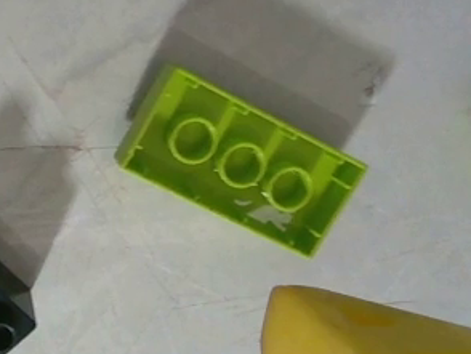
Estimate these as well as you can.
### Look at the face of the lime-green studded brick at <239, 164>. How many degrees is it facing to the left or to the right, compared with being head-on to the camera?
24° right

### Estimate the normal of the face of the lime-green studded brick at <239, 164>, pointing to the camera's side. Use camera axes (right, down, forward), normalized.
x=0.38, y=0.28, z=-0.88

